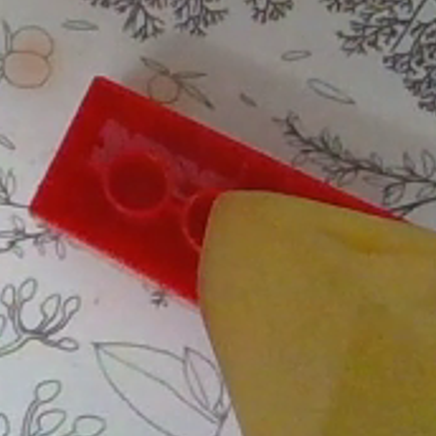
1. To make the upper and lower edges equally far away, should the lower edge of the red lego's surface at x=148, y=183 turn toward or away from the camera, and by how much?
Turn it 7° away from the camera.
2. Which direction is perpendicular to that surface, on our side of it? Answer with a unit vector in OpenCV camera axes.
(0.01, -0.10, -1.00)
